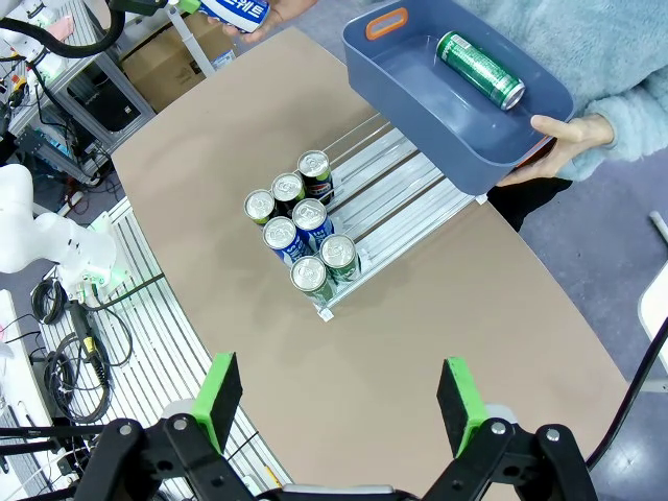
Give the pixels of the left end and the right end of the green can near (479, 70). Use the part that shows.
(440, 39) and (517, 102)
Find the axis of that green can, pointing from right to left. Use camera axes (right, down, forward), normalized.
[-0.61, -0.74, 0.27]
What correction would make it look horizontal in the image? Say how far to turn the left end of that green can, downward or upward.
turn it 39° down
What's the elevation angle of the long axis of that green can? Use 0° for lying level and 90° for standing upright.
2°
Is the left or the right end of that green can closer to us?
right
